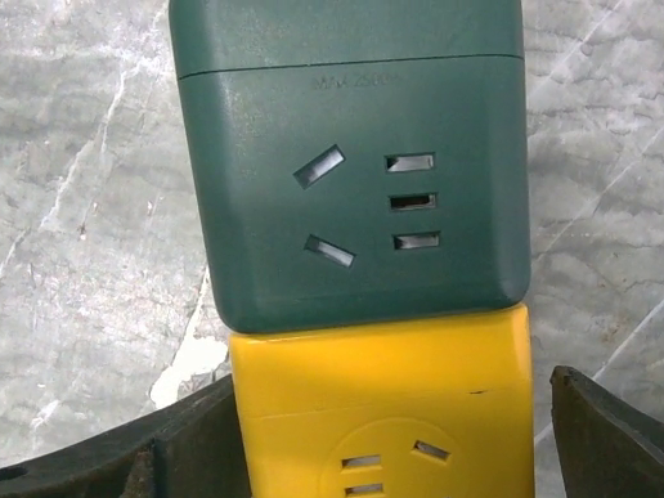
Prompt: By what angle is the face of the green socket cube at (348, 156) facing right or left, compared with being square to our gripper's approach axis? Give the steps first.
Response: Normal (right, down, forward): (-0.09, 0.11, -0.99)
Fingers: (0.12, -0.70, 0.71)
Result: Right by 7°

